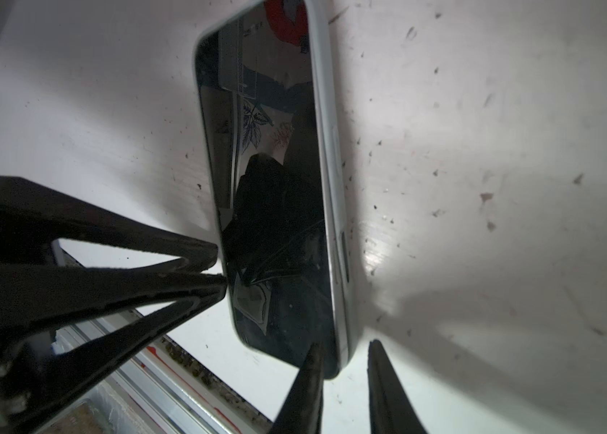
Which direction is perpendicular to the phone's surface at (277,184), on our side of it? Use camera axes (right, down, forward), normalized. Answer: [-0.59, 0.21, -0.78]
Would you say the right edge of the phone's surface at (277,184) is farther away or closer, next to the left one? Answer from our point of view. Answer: Closer.
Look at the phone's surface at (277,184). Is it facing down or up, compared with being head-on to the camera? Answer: Down.
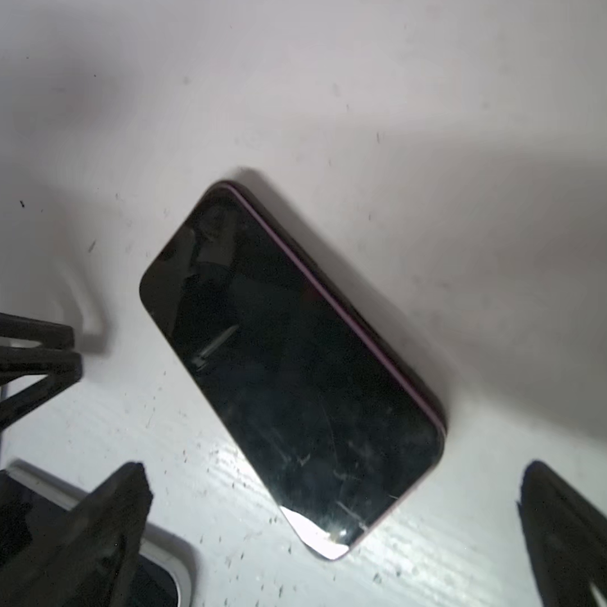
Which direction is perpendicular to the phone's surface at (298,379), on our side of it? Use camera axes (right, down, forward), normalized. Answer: [-0.42, 0.02, -0.91]
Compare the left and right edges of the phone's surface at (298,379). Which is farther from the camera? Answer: Left.
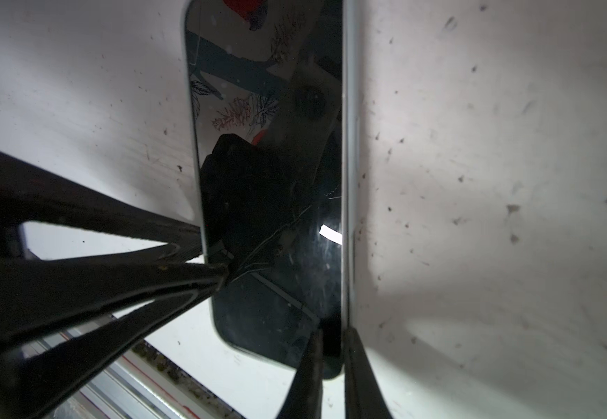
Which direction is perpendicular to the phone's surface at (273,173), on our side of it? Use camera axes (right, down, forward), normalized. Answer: [-0.42, 0.20, -0.88]
